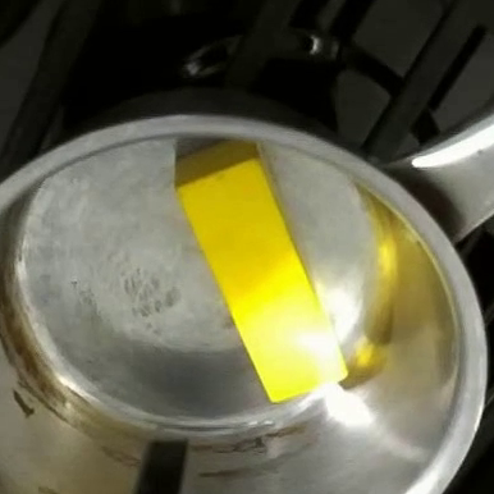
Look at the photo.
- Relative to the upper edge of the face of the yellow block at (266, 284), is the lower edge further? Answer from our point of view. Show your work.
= Normal (right, down, forward): x=0.08, y=0.38, z=-0.92
Result: yep
